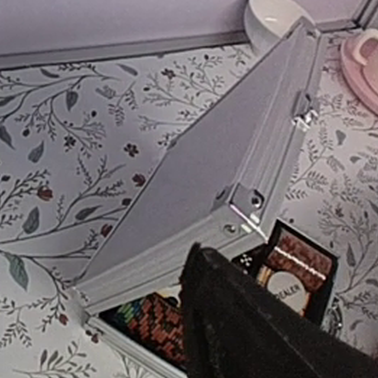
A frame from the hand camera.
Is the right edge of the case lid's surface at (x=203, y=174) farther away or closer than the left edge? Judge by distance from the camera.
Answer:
Closer
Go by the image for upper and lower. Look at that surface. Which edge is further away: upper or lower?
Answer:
Upper
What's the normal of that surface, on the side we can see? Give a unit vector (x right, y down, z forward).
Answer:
(-0.73, -0.63, -0.25)
